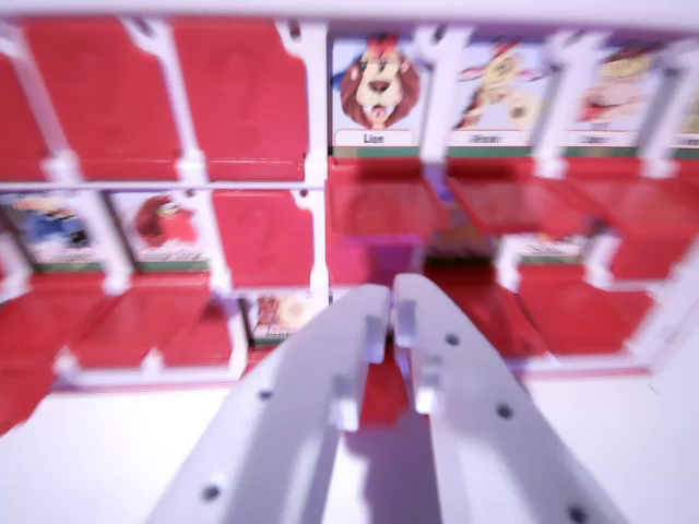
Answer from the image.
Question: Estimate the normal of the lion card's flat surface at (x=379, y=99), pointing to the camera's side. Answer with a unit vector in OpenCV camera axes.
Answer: (0.07, 0.68, -0.73)

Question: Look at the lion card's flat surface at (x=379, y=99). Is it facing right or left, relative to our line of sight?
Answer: Right

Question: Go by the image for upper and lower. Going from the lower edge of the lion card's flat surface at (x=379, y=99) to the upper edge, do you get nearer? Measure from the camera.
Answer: Yes

